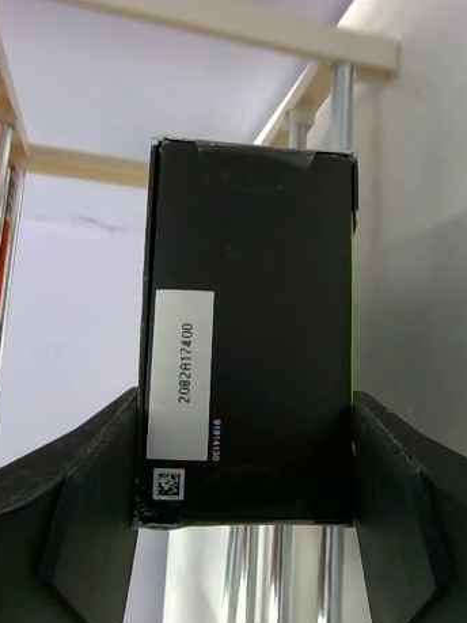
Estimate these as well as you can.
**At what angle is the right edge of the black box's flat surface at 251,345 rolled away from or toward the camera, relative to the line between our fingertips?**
5° away

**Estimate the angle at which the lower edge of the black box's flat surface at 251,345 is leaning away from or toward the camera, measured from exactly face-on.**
6° toward

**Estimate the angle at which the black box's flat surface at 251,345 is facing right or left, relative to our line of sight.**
5° right

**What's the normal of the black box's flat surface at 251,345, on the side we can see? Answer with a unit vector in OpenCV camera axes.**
(0.06, -0.17, -0.98)

